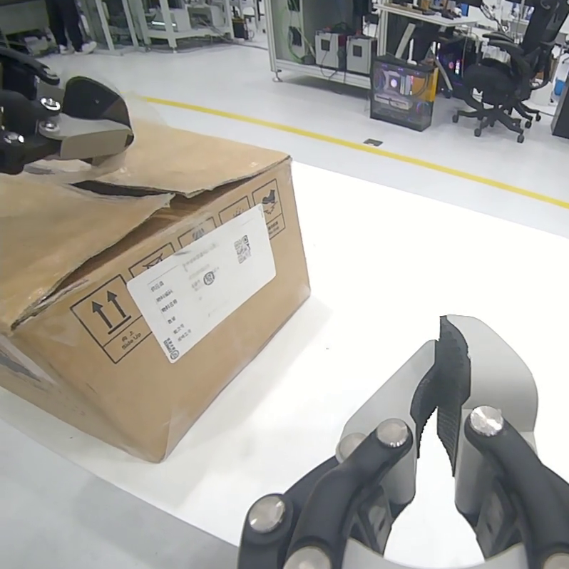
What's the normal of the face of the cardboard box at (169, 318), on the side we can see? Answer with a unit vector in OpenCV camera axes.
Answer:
[0.81, 0.26, -0.52]
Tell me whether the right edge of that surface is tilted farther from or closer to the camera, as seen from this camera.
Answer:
Farther from the camera.
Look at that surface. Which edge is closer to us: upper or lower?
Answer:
The upper edge.
